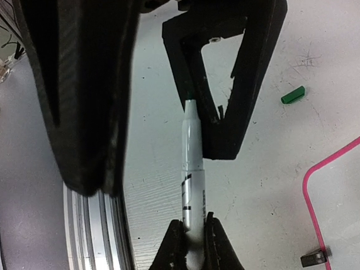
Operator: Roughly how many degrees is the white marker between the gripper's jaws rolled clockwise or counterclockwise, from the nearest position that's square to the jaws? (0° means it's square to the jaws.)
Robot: 1 degree counterclockwise
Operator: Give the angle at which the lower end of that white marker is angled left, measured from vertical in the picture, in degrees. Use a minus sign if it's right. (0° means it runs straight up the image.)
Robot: -1
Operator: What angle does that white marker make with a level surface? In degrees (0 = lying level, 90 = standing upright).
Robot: 14 degrees
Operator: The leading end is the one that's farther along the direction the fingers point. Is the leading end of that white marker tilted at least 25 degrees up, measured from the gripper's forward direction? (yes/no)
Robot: yes
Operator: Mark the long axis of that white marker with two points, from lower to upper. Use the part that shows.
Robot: (195,269) and (192,100)
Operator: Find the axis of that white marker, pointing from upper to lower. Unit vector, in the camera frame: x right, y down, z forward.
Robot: (0.00, 0.98, -0.19)
